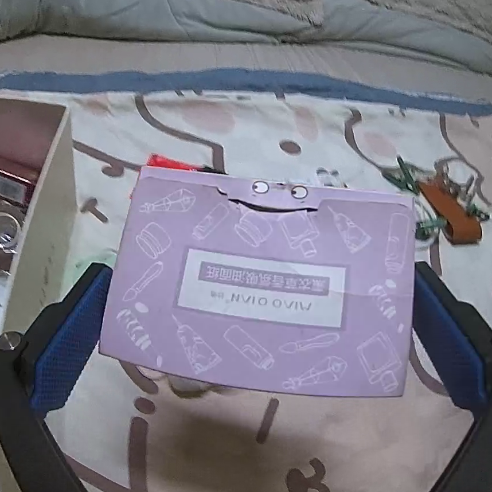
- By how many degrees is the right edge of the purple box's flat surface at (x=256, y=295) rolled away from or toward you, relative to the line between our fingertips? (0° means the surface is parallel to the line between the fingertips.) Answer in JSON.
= {"direction": "toward", "degrees": 3}
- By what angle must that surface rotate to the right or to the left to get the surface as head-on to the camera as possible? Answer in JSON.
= {"turn": "right", "degrees": 2}
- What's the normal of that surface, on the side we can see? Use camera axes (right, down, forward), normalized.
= (-0.06, -0.25, -0.97)
